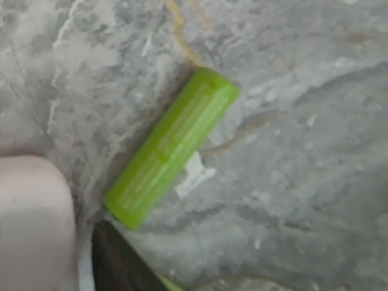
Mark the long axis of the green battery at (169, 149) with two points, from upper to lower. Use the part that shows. (223, 76) and (117, 219)
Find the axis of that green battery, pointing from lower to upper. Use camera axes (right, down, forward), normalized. [0.60, -0.80, 0.01]
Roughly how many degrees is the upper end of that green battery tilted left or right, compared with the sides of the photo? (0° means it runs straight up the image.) 37 degrees right
